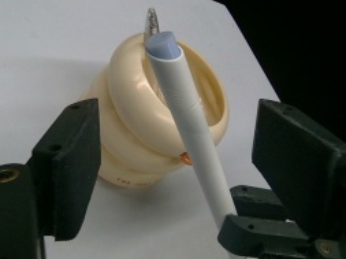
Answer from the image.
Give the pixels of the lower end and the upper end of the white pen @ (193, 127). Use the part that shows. (230, 228) and (156, 30)
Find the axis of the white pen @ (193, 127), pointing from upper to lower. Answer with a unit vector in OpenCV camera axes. x=0.32, y=0.76, z=0.57
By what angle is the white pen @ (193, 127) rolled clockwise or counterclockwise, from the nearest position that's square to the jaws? Counterclockwise by 21°.
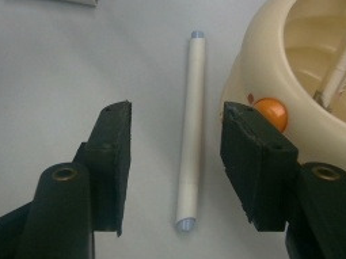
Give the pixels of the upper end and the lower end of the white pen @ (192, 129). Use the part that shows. (199, 31) and (185, 231)
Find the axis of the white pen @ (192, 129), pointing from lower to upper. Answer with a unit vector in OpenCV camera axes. x=0.09, y=-0.95, z=0.30
